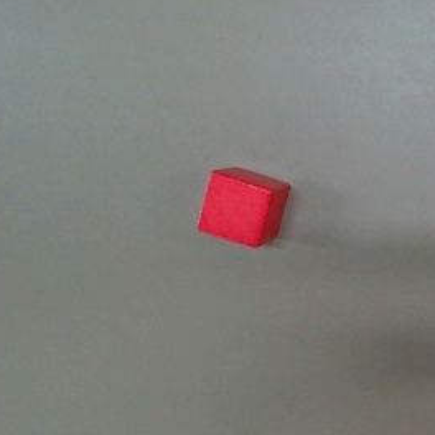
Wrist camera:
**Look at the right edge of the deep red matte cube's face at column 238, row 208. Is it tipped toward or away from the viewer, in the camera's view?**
Toward

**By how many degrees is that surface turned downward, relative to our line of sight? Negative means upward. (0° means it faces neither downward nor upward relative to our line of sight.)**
8

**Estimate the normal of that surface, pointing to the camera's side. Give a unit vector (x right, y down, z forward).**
[-0.37, 0.15, -0.92]

